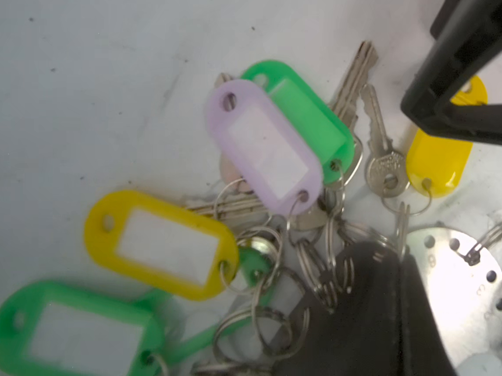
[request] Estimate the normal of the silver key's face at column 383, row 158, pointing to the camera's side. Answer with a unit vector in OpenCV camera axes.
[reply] x=-0.34, y=0.08, z=-0.94
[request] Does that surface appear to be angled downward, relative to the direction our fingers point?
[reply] Nope
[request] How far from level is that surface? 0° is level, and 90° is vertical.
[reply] 3°
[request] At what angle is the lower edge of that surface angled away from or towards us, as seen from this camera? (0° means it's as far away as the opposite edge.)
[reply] 0°
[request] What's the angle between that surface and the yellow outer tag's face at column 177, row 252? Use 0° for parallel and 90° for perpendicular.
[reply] 7°
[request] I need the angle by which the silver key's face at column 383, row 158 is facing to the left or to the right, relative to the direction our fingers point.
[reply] Right by 7°
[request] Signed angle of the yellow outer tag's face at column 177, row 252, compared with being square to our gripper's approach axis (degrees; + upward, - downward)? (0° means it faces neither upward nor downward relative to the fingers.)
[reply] 40
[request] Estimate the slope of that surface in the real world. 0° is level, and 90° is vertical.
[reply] 5°
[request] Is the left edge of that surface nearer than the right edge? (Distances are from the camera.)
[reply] Nope
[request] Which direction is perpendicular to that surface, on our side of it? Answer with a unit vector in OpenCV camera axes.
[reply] x=-0.25, y=0.01, z=-0.97
